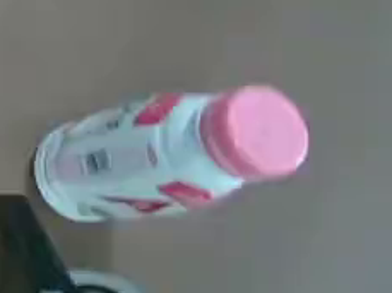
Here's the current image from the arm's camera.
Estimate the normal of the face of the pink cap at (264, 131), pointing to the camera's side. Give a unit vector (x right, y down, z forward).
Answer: (0.54, -0.12, -0.83)
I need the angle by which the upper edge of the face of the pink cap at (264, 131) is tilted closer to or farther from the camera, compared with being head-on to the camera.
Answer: Farther by 11 degrees.
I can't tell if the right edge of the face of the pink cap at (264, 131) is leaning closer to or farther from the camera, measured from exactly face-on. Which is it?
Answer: Farther.
